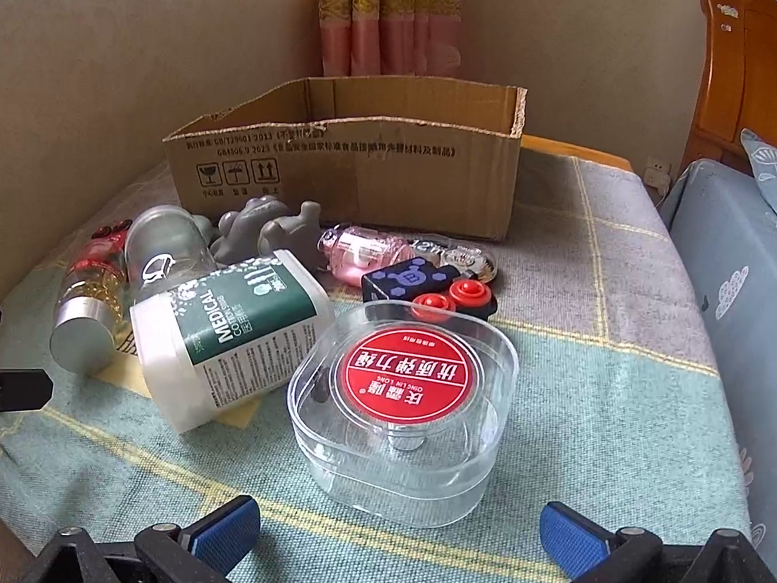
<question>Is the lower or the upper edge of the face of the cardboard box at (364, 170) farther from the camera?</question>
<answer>lower</answer>
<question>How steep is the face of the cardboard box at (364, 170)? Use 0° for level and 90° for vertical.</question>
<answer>90 degrees</answer>
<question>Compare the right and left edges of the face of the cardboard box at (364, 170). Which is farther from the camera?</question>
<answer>left</answer>
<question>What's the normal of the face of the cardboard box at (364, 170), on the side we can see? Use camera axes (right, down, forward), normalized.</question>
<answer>(-0.25, 0.58, -0.77)</answer>
